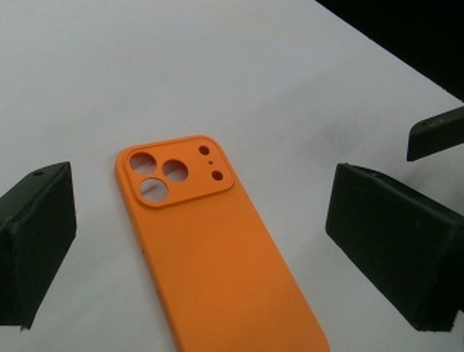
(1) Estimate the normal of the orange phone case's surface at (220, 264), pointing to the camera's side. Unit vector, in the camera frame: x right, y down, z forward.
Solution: x=0.37, y=-0.51, z=-0.77
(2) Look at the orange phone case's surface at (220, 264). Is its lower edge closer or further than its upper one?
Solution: Closer
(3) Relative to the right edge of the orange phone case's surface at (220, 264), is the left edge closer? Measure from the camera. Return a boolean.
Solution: True
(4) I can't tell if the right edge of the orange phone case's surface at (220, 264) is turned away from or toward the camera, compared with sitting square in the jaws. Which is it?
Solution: Away
